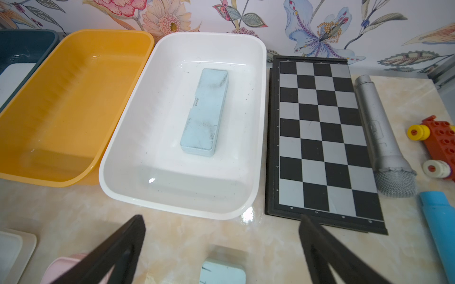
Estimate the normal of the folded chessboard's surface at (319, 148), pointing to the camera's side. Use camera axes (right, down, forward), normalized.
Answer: x=-0.05, y=-0.41, z=-0.91
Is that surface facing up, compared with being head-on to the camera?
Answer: yes
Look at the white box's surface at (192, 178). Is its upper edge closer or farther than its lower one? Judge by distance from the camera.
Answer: farther
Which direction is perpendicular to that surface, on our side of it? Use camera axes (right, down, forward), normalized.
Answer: x=-0.04, y=-0.40, z=-0.92
